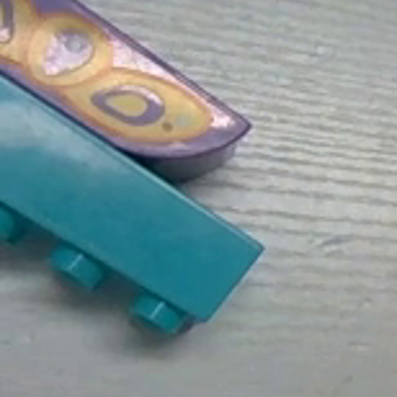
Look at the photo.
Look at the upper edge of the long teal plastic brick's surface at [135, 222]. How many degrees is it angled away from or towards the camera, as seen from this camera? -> Away by 6 degrees
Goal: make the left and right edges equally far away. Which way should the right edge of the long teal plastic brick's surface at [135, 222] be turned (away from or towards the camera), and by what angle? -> Turn it towards the camera by 2 degrees
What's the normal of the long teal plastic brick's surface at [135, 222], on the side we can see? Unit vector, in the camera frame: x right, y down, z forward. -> x=0.08, y=-0.12, z=-0.99
